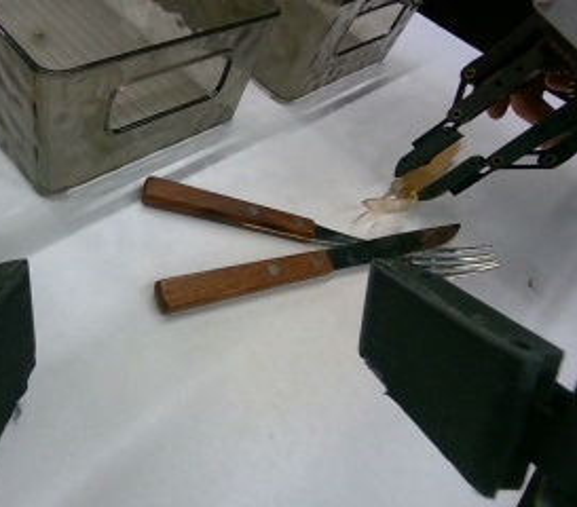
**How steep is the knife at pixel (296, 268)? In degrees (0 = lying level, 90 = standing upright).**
1°.

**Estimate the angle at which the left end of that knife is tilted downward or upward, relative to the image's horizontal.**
Downward by 12°.

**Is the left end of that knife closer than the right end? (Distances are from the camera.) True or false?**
True.

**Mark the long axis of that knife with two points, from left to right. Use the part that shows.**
(156, 298) and (461, 232)

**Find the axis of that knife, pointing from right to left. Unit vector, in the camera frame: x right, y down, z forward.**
x=-0.78, y=0.16, z=-0.60

